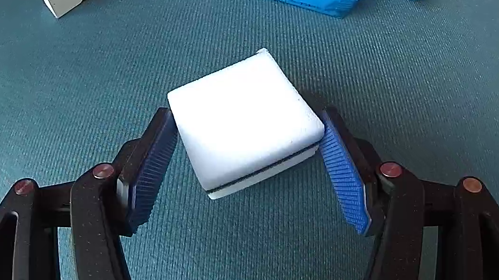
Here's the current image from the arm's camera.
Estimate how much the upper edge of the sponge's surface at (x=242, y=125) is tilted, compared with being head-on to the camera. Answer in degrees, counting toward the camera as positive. -25
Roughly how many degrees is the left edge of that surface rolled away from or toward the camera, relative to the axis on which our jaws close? Away by 3 deg
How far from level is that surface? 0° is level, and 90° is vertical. 3 deg
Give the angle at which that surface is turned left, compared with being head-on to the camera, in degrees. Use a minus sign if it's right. 3
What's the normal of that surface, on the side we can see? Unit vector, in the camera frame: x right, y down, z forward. [-0.03, -0.37, -0.93]
